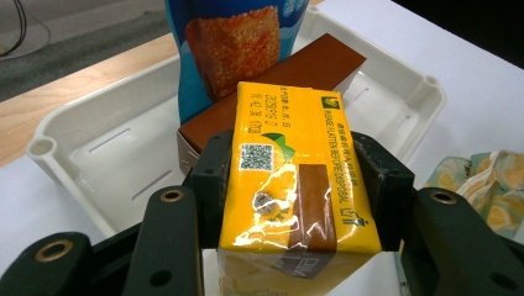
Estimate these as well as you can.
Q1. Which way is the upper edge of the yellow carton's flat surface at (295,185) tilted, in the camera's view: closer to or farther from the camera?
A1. Farther

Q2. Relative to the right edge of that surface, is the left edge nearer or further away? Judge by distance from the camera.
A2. Nearer

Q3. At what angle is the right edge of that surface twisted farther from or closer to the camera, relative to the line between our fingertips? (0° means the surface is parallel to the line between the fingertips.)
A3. Farther by 5 degrees

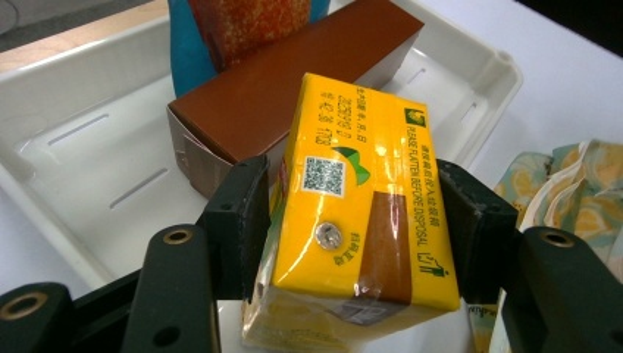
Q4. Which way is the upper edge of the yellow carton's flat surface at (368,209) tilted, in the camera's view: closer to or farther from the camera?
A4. Farther

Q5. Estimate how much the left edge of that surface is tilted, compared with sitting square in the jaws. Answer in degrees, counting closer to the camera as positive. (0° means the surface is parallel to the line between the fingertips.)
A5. 13

